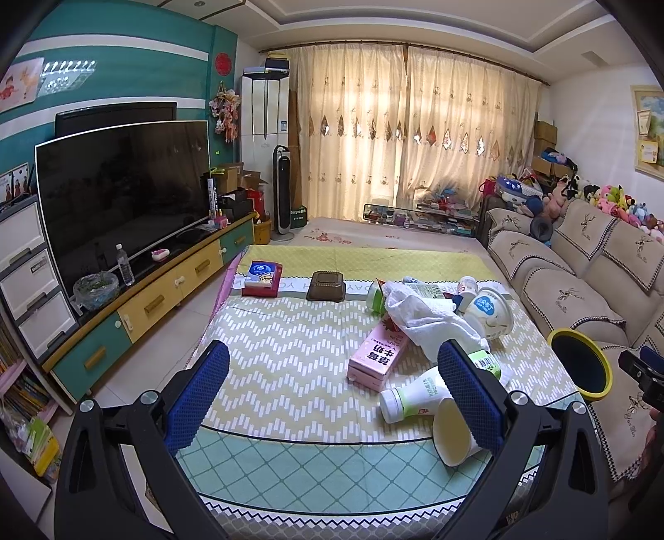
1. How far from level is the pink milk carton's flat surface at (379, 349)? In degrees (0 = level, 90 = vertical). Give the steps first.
Normal (right, down, forward): [0.02, -0.87, -0.50]
Up: [0.04, -0.87, -0.50]
Result: 1 degree
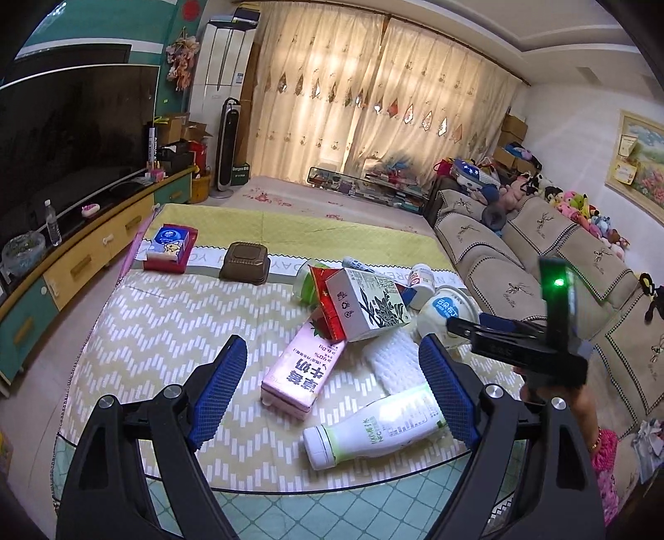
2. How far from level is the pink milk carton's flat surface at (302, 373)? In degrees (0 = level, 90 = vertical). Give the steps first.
Normal (right, down, forward): [0.22, -0.78, -0.59]
Up: [0.23, -0.78, -0.59]
Result: 0 degrees
